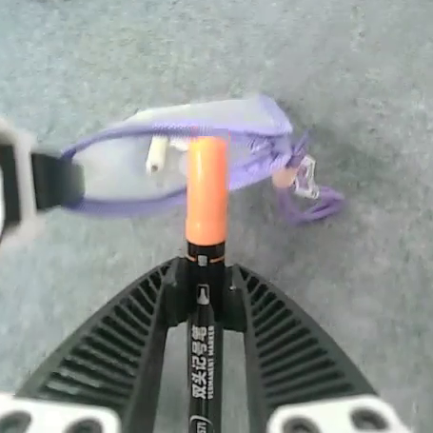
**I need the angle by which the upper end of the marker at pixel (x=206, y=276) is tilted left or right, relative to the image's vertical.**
Right by 1 degree.

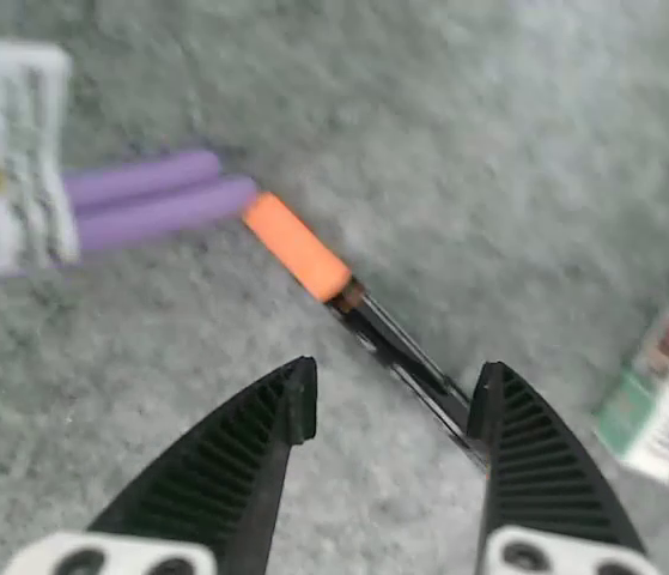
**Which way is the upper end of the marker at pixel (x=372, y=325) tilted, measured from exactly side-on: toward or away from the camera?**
Toward the camera.

